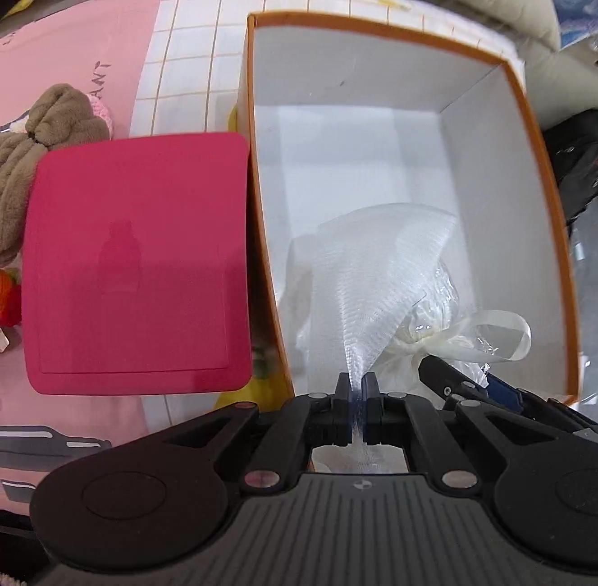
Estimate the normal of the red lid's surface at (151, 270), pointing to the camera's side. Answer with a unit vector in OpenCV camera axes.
[0.20, -0.03, -0.98]
